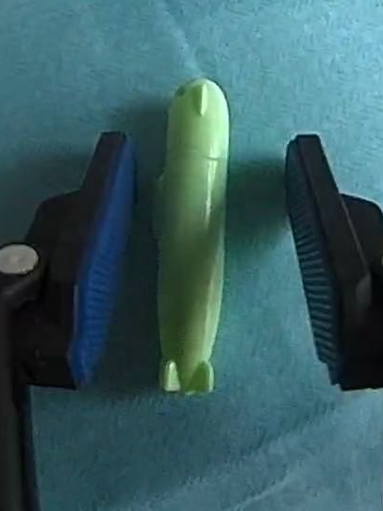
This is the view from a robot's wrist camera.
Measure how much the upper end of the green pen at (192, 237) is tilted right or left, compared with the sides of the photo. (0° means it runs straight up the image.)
3 deg right
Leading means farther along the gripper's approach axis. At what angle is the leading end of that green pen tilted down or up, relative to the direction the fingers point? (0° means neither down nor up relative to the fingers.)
44 deg up
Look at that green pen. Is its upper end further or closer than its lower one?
further
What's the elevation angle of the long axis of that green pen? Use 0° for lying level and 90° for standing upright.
2 deg
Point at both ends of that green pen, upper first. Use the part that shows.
(201, 78) and (183, 394)
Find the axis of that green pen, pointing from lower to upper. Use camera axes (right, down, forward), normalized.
(0.06, -0.99, 0.10)
